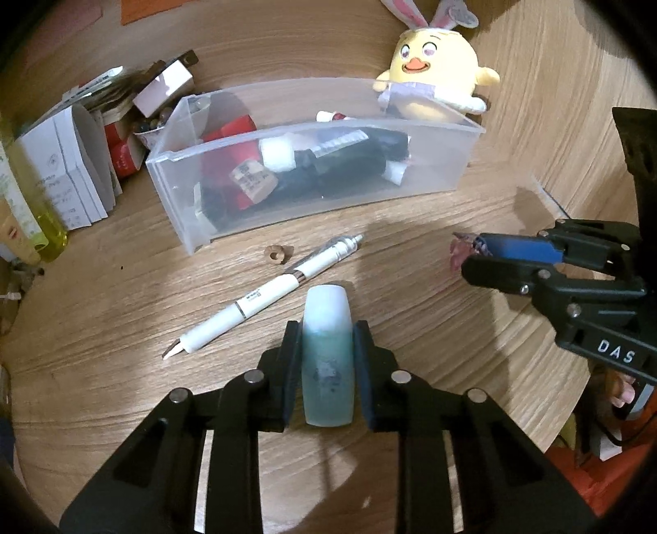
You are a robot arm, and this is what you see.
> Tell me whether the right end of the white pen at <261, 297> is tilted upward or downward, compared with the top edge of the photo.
Up
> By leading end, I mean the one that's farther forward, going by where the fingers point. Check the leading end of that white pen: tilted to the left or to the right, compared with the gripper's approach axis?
Right
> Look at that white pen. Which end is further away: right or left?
Right
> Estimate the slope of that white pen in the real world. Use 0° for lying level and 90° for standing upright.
0°
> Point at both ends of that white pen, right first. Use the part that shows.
<362, 234> and <163, 359>
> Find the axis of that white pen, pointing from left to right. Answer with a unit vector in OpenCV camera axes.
(0.76, -0.49, 0.42)
